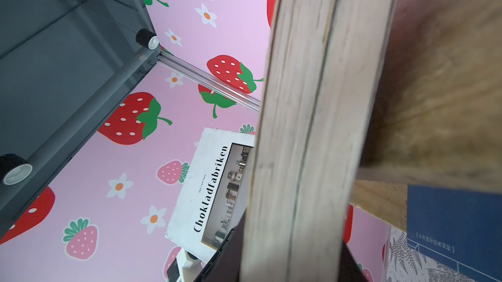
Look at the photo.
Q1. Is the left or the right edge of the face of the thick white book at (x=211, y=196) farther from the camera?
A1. Left.

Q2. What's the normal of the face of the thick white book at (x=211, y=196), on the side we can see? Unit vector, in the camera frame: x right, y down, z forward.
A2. [-0.54, -0.25, -0.80]

